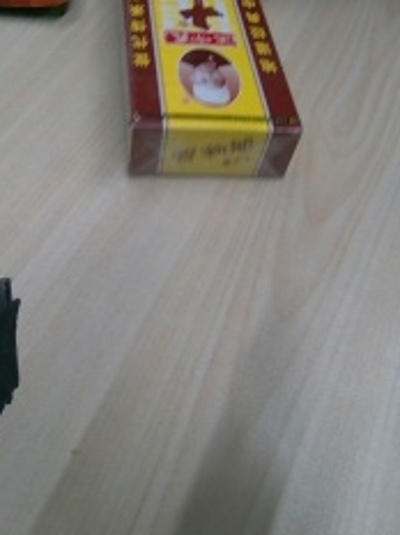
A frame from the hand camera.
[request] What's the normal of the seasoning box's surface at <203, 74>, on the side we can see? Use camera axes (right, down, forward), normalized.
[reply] [0.17, -0.53, -0.83]
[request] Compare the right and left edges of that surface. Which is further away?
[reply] The right edge.
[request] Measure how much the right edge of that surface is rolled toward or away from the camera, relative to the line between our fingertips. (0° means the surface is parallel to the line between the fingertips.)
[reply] 6 deg away from the camera.
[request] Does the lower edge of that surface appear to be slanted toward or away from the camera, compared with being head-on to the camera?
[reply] Toward the camera.
